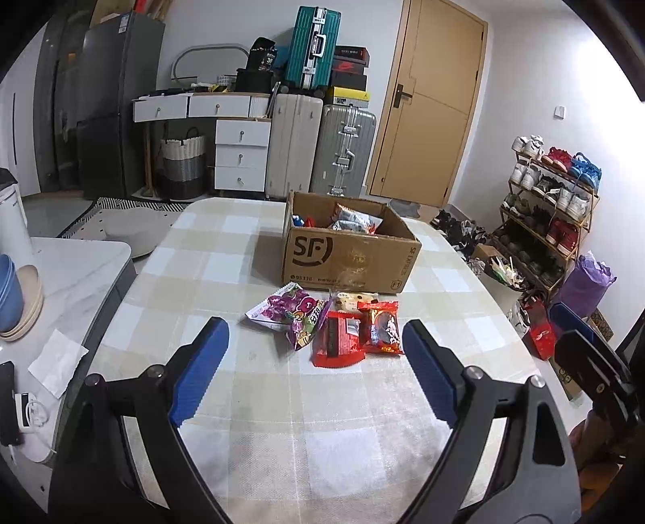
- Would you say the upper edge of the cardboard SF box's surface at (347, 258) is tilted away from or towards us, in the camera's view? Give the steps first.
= Normal (right, down, forward): (0.06, 0.57, -0.82)
Result: towards us
